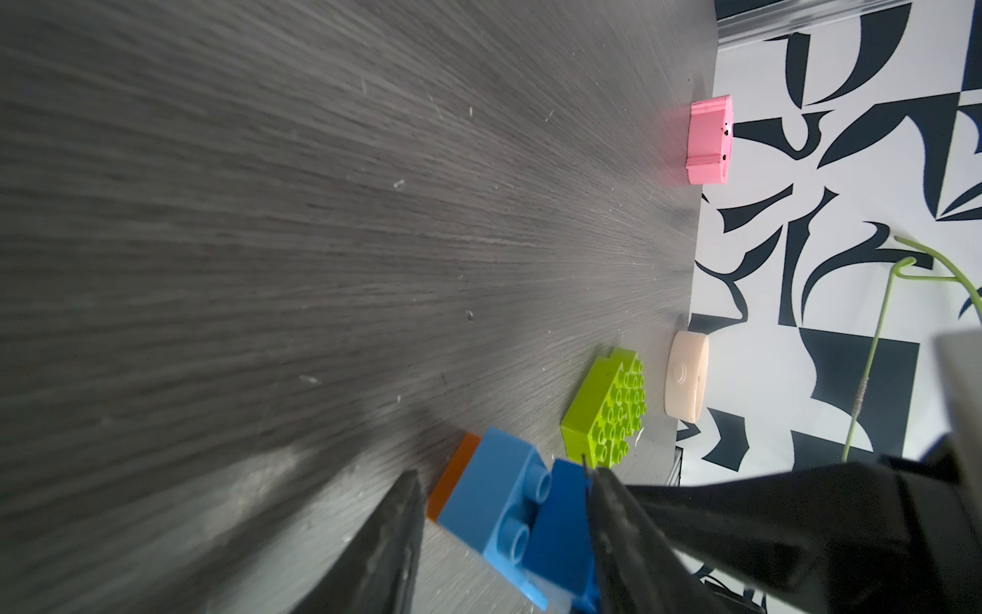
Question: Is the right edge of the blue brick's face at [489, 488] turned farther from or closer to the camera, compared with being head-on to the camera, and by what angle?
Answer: Closer to the camera by 22 degrees.

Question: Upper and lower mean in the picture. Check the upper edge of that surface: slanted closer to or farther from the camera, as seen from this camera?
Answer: Farther from the camera.

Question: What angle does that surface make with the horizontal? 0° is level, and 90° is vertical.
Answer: 87 degrees.

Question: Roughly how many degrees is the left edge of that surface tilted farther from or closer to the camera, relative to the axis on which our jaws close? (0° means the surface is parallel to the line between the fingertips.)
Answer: Farther from the camera by 19 degrees.

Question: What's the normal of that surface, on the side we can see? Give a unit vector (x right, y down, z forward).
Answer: x=-0.34, y=-0.67, z=-0.66

